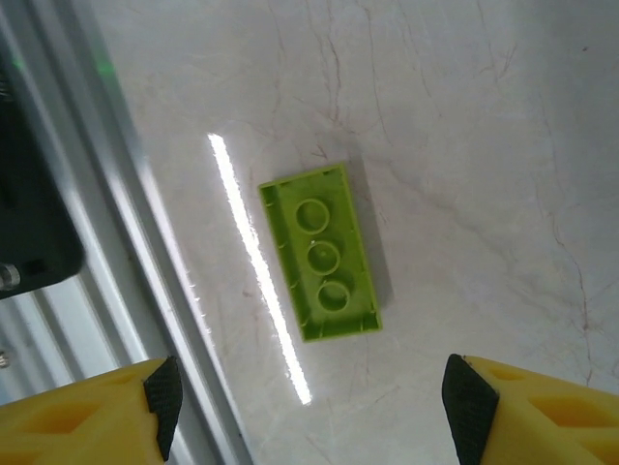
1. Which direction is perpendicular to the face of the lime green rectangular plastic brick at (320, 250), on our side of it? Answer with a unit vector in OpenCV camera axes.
x=-0.09, y=0.26, z=-0.96
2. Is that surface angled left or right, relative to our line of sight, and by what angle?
Left by 4°.
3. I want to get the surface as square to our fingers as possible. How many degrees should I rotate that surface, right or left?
Turn it right by 5°.
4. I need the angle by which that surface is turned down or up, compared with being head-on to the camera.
Down by 18°.
